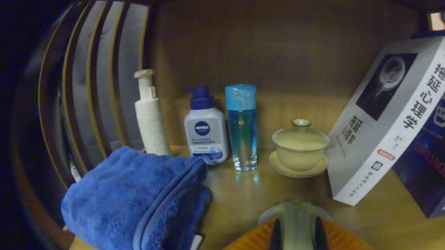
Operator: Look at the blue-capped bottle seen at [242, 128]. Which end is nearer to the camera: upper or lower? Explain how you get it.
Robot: Ends: upper [240, 84]; lower [246, 171]
Axis, lower to upper (right, down, forward): [-0.11, -0.91, -0.41]
Result: Upper.
